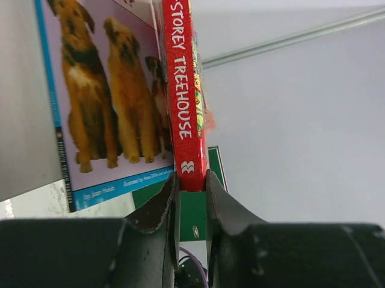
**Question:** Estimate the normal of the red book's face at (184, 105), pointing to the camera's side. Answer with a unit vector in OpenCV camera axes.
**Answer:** (-0.09, 0.04, -0.99)

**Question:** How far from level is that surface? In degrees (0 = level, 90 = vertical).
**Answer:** 72 degrees

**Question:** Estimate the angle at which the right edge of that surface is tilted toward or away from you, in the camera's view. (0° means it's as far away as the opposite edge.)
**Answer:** 7 degrees toward

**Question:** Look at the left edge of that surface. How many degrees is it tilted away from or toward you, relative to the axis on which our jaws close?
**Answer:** 4 degrees away

